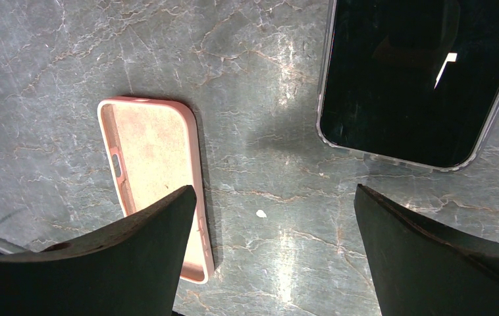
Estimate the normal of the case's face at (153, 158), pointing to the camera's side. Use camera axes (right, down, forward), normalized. (-0.43, 0.40, -0.81)
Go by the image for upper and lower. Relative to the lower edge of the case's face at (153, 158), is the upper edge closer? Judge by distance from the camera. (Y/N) Y
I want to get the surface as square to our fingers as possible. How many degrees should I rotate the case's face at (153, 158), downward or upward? Turn it downward by 26 deg
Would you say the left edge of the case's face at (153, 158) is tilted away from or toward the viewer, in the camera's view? Away from the viewer
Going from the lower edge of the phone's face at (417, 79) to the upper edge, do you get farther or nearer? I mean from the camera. Nearer
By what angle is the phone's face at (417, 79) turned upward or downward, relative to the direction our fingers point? Upward by 26 deg
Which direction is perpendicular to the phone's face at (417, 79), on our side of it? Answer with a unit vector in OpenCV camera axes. (-0.45, 0.39, -0.80)
